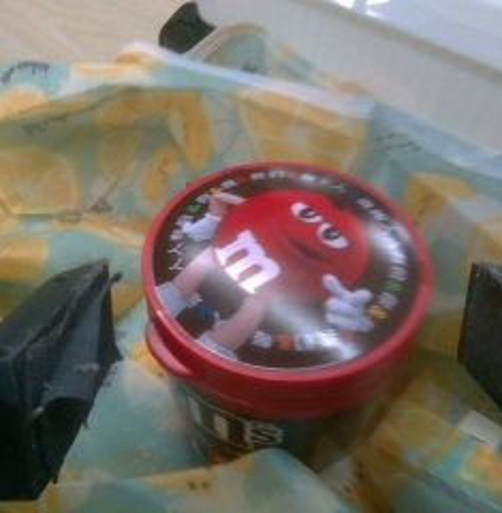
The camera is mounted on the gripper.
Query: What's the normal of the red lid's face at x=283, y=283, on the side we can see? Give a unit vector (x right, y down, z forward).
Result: (0.01, -0.59, -0.81)
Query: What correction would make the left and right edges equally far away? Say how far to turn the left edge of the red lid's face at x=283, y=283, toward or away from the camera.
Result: turn it away from the camera by 5°
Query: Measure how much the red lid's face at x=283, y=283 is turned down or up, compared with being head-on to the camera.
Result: up by 33°
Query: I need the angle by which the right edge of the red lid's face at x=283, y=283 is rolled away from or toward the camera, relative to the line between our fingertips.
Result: 0°
